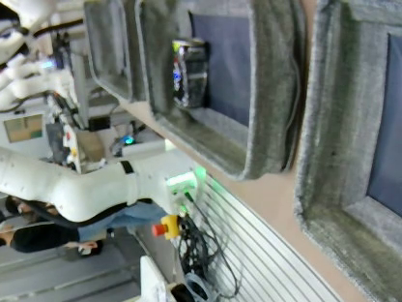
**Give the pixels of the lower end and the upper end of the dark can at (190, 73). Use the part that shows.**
(189, 108) and (190, 38)

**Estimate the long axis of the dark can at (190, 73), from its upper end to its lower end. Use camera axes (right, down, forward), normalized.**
[-0.07, 0.88, 0.48]

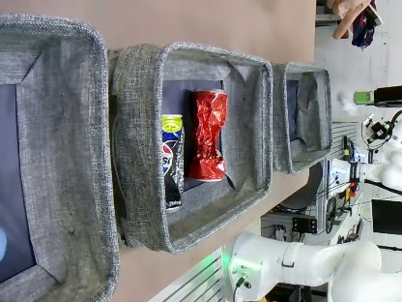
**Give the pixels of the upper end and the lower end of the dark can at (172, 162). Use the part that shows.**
(173, 115) and (174, 210)

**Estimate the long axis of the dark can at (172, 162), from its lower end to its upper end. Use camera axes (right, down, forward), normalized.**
[0.00, -0.98, -0.21]

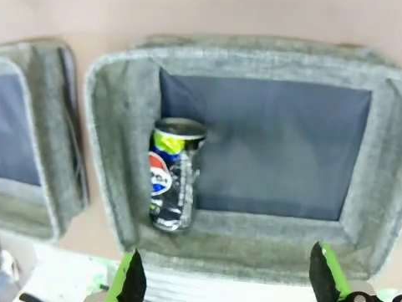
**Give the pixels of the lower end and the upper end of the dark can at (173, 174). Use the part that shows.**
(170, 231) and (178, 117)

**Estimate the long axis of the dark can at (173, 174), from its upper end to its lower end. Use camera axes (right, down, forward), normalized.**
[-0.11, 0.86, 0.49]

